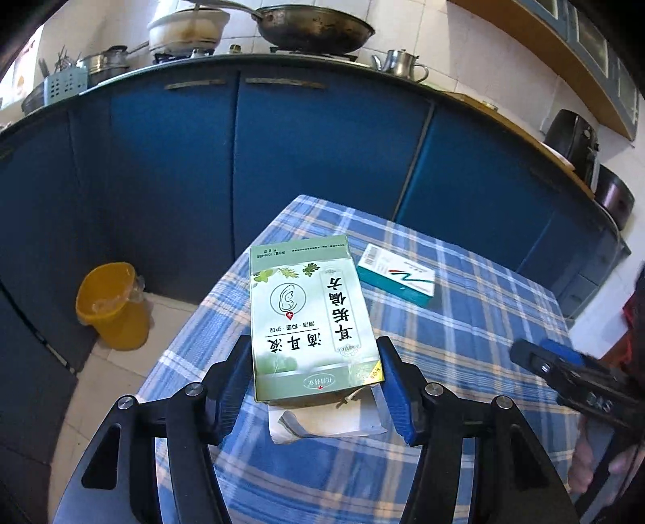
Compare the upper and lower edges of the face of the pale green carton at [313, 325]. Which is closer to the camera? lower
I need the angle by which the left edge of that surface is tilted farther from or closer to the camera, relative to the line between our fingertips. farther by 3°
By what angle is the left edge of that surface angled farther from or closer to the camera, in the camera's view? farther by 3°
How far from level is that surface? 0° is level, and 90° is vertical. 17°
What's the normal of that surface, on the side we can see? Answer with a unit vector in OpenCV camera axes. x=-0.02, y=-0.60, z=-0.80
